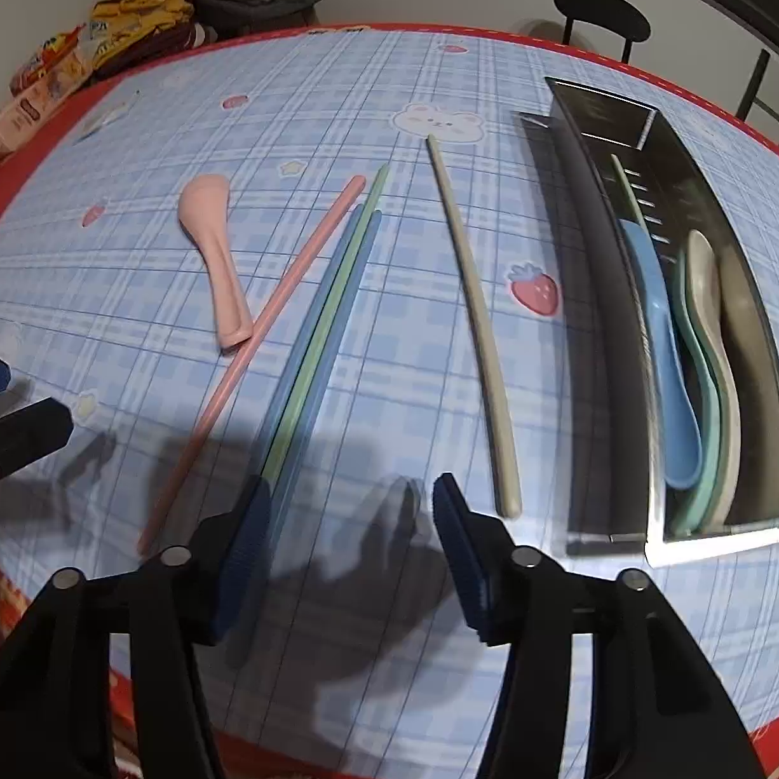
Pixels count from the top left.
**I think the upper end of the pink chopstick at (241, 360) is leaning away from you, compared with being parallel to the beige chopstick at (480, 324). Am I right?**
no

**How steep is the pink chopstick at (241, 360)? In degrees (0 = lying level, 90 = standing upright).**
2 deg

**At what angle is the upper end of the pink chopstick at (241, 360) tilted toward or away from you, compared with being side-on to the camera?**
12 deg away

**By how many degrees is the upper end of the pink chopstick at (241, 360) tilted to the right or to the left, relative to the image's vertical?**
30 deg right

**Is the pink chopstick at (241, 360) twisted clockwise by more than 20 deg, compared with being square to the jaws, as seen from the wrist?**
yes

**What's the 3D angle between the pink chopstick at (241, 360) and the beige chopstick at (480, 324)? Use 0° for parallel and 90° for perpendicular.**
30 deg

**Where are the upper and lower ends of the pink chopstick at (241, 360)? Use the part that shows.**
(362, 176) and (140, 554)

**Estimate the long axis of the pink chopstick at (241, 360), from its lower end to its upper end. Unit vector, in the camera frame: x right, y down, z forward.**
[0.43, -0.87, 0.26]

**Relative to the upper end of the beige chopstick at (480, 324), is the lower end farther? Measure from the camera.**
no

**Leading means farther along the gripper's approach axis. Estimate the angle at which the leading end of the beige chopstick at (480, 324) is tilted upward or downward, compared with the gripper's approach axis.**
54 deg up

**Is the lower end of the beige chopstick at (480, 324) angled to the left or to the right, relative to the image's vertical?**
right

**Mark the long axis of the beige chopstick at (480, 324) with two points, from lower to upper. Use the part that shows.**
(510, 519) and (427, 135)

